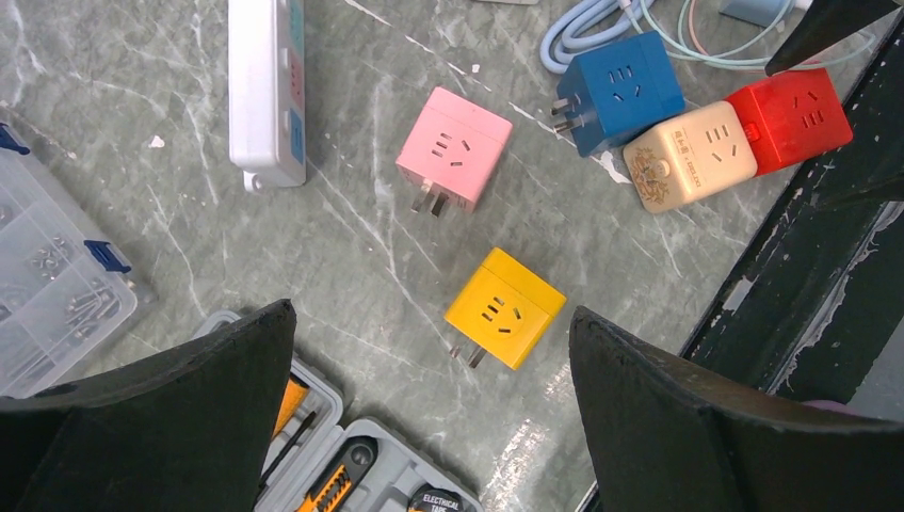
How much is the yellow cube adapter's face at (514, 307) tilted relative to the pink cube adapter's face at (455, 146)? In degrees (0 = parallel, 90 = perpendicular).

0 degrees.

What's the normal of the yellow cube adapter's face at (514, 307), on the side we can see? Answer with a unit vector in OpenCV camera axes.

x=-0.01, y=-0.04, z=-1.00

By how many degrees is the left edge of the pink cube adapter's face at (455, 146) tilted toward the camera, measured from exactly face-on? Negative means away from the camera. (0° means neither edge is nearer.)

0

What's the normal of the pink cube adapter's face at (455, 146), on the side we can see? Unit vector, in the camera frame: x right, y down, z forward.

x=-0.01, y=-0.04, z=-1.00

